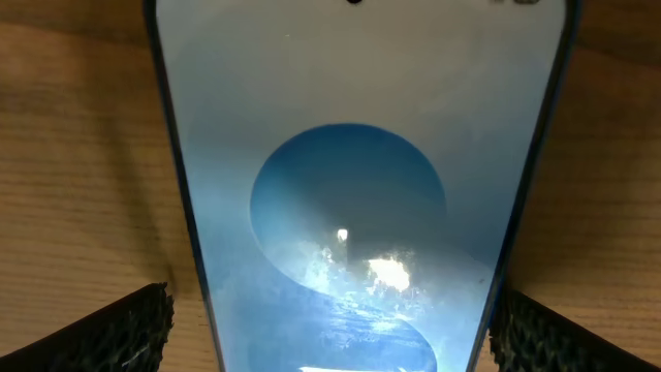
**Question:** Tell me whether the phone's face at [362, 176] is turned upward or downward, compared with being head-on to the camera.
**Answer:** down

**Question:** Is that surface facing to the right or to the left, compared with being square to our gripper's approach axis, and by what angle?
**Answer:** 3° left

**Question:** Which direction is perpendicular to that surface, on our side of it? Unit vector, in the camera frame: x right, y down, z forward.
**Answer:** (-0.06, 0.41, -0.91)

